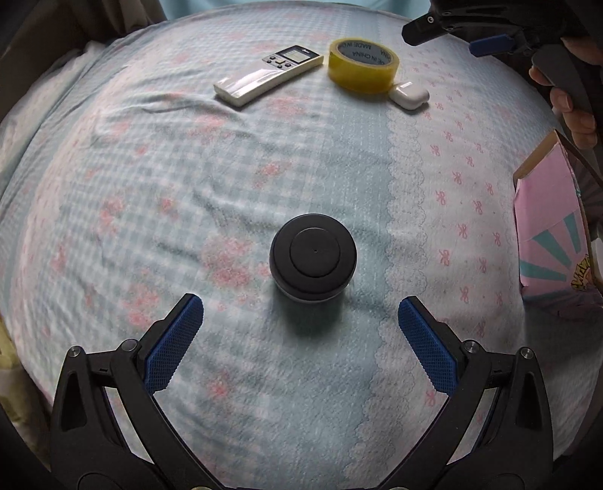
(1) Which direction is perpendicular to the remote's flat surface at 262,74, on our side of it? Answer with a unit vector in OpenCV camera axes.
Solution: x=0.05, y=-0.24, z=-0.97
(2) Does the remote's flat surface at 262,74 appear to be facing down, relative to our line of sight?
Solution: No
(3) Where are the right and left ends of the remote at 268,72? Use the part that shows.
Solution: 320,50 and 219,99
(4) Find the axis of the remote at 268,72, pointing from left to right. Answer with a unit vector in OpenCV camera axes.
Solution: x=0.69, y=-0.69, z=0.21
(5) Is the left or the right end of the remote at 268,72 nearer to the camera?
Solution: Left
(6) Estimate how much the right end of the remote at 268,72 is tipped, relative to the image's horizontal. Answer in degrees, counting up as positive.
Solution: 26
